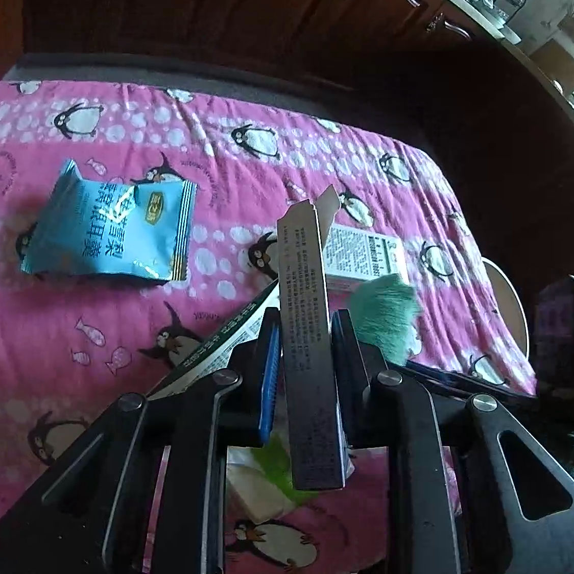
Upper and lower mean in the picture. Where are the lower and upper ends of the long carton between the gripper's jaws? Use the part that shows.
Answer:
(321, 491) and (295, 201)
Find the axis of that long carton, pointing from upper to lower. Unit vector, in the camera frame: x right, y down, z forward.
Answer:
x=0.06, y=0.91, z=-0.40
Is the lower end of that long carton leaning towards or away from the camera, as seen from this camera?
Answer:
Towards.
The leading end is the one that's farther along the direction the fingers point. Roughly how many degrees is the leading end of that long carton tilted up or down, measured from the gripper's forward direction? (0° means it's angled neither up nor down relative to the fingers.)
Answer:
Up by 44°.
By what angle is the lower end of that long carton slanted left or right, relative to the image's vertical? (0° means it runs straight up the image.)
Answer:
Right by 5°.
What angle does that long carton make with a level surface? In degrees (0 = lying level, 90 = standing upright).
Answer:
3°.
